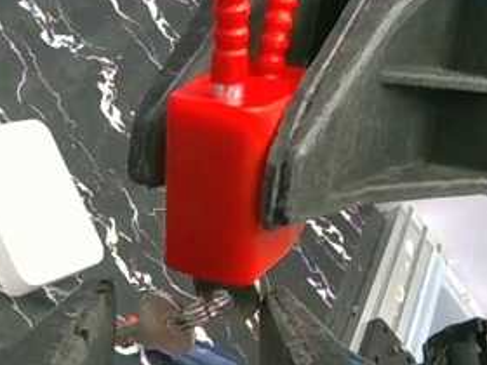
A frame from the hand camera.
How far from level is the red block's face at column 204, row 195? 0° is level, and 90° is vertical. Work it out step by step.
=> Normal (right, down, forward): (-0.40, 0.29, -0.87)
Up: (0.72, -0.41, -0.57)
Result: 85 deg
